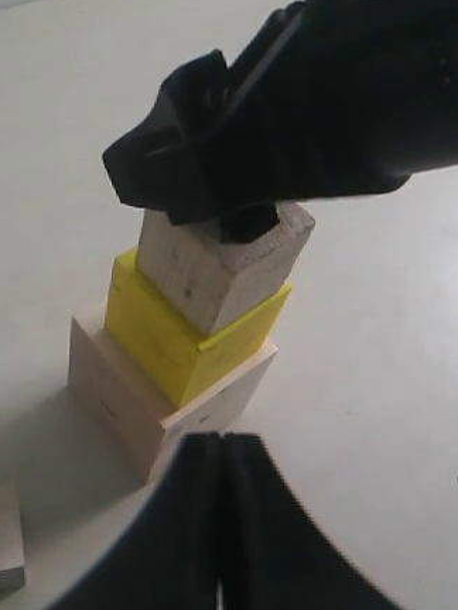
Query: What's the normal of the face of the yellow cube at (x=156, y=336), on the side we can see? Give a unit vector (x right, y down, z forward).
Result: [-0.71, 0.46, -0.53]
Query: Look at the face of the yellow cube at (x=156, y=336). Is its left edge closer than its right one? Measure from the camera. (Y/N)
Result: N
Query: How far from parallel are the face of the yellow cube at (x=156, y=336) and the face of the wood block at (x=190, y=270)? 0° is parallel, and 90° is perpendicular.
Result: 3°
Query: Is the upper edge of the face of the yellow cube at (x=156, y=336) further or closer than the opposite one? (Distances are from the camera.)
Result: closer
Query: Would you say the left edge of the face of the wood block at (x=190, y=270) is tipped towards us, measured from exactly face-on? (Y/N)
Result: N
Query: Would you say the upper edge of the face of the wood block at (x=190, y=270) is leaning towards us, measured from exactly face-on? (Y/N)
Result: Y
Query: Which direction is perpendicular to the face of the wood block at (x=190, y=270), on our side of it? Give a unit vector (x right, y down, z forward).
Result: [-0.67, 0.49, -0.56]
